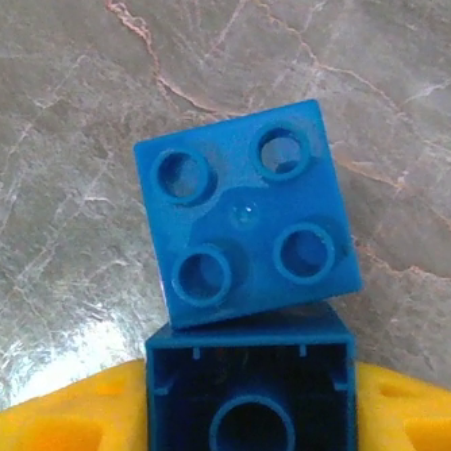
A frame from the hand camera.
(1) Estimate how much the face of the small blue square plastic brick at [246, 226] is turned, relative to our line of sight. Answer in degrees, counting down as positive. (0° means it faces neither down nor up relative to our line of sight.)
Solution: 1
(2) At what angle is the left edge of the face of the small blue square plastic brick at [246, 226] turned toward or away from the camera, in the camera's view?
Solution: Away by 6 deg.
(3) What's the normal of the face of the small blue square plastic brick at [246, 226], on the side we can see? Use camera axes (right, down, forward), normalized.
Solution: [-0.14, 0.02, -0.99]
